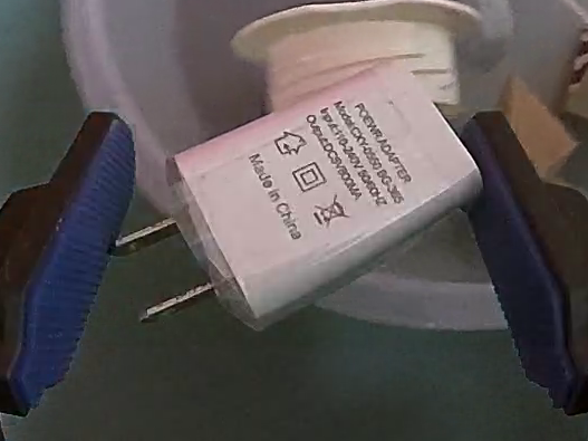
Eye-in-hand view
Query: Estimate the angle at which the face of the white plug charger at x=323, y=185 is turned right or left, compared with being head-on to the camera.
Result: 0 degrees
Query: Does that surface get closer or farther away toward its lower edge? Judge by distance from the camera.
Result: closer
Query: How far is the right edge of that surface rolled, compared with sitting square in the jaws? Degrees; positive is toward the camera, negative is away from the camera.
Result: 2
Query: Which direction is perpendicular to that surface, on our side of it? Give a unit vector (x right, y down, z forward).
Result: [-0.04, -0.26, -0.97]
